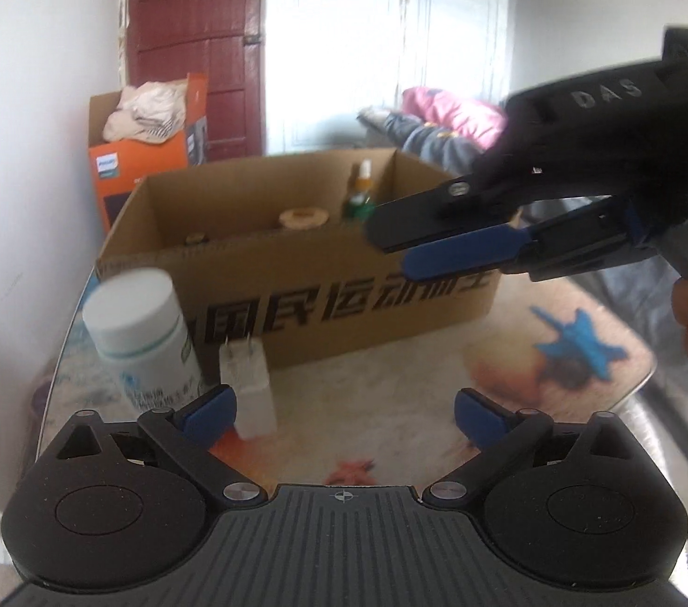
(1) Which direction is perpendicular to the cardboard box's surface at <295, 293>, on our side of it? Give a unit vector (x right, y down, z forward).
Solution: [0.36, 0.59, -0.73]
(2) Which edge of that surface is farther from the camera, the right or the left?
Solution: Right.
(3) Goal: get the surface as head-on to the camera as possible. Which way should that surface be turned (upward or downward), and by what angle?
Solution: Turn it up by 36 deg.
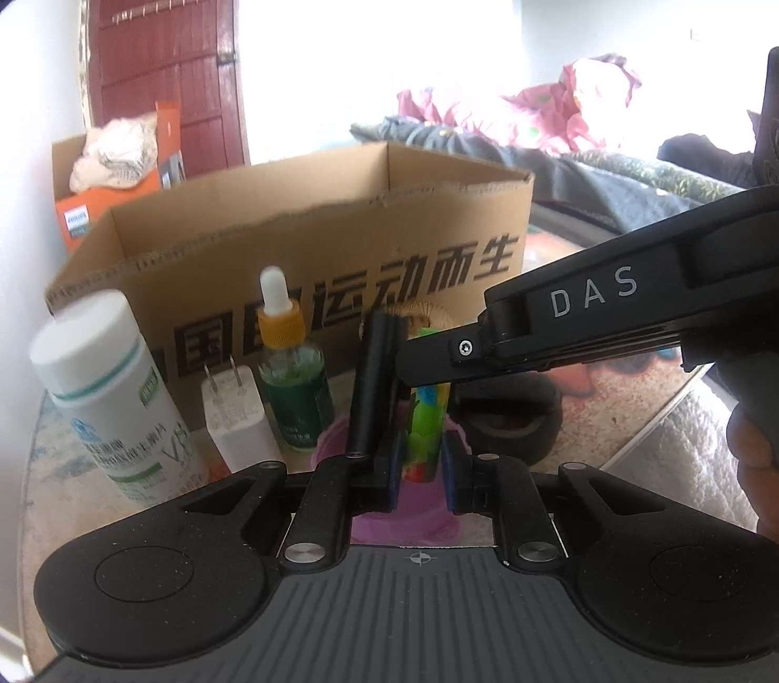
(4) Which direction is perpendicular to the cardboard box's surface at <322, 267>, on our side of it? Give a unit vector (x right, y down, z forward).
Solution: [0.48, 0.52, -0.70]
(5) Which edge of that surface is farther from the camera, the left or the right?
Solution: Right.
